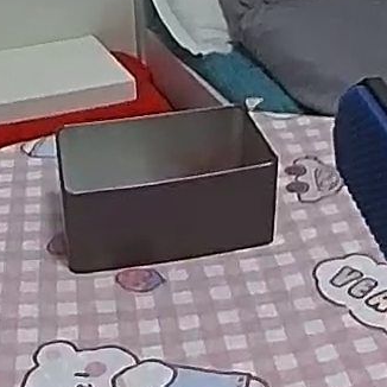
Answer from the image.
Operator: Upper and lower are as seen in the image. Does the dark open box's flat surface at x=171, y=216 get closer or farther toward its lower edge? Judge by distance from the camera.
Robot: Farther.
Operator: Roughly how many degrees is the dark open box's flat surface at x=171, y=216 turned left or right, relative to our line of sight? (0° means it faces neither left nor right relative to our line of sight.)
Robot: Right by 14 degrees.
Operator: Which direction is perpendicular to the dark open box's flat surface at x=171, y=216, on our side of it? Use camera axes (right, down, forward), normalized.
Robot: x=0.23, y=0.53, z=-0.82
